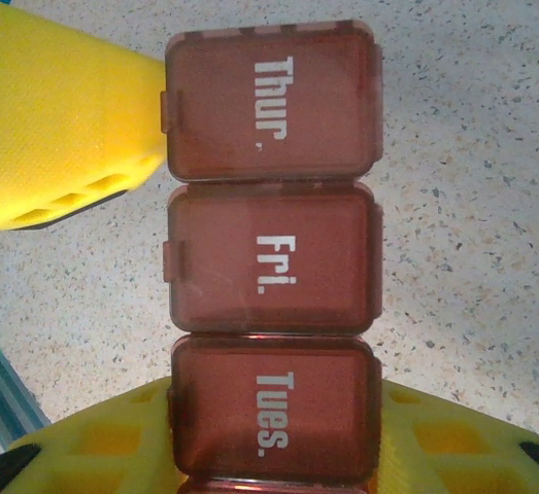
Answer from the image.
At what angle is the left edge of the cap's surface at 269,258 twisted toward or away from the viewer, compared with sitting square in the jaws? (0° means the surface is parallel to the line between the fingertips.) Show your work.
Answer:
Normal (right, down, forward): [-0.15, 0.03, -0.99]
Line between the fingertips: [1.00, -0.01, -0.02]
Result: 8° away
